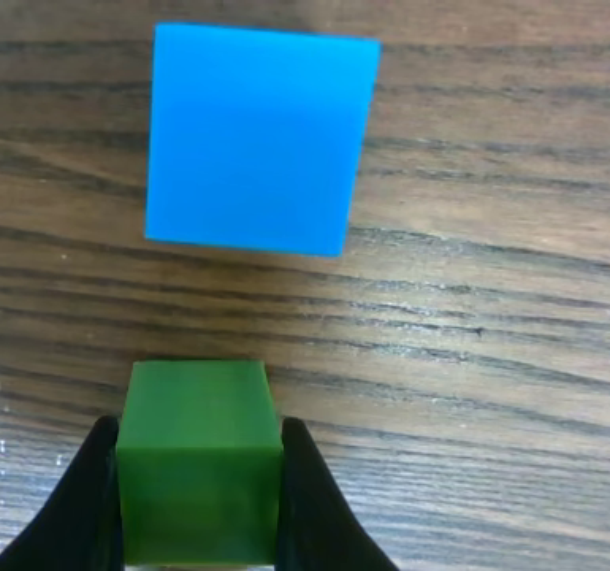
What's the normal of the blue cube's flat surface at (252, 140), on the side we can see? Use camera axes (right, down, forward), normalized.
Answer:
(0.11, 0.29, -0.95)
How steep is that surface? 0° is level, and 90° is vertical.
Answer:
4 degrees
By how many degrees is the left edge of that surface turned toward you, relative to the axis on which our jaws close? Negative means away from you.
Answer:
-4
